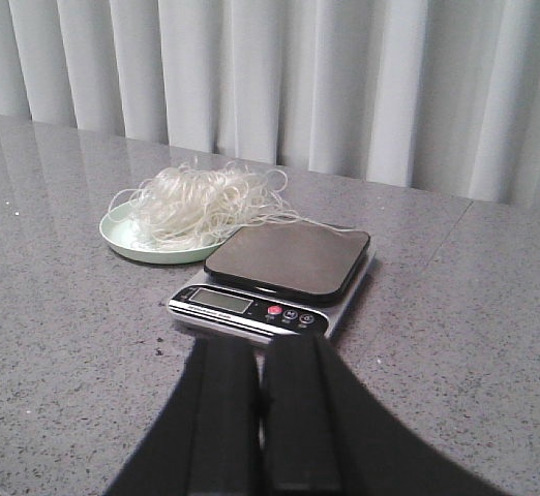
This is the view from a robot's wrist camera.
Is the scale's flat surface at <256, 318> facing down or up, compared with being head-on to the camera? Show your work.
Normal (right, down, forward): [-0.02, -0.83, -0.55]
Result: Up
